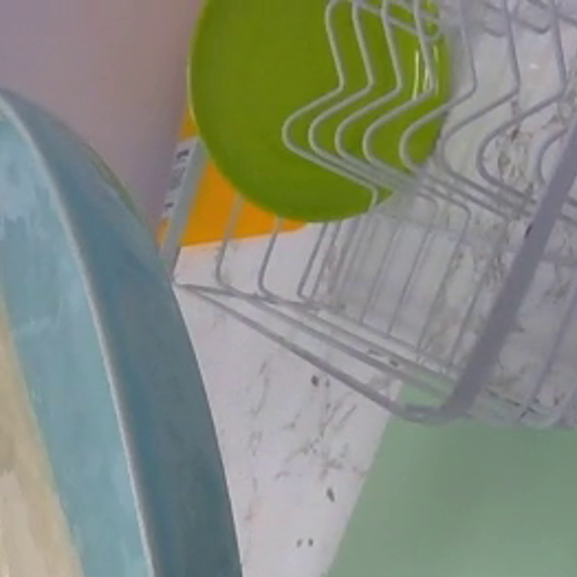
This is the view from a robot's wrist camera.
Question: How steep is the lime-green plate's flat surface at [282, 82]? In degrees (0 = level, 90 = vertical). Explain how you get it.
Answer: Normal (right, down, forward): (0.19, 0.12, -0.97)
Up: (-0.82, -0.30, -0.50)
Result: 73 degrees

